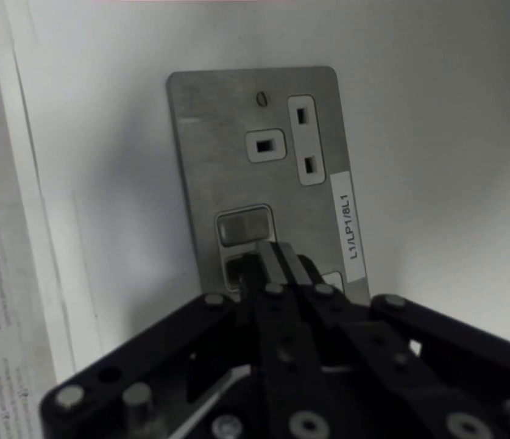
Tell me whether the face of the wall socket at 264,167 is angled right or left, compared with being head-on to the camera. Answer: right
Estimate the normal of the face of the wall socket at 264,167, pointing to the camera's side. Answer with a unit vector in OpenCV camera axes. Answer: x=0.53, y=-0.03, z=-0.85
